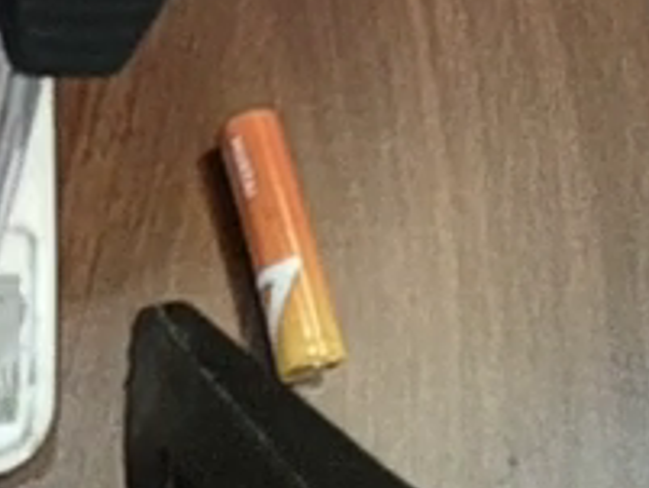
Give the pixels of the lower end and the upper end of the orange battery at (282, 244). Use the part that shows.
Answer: (314, 376) and (246, 112)
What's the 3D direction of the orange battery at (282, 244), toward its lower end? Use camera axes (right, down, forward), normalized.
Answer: [0.29, 0.91, -0.30]
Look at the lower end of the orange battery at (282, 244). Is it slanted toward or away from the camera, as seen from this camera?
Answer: toward
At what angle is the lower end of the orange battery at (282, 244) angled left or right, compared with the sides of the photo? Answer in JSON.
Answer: {"direction": "right", "degrees": 15}
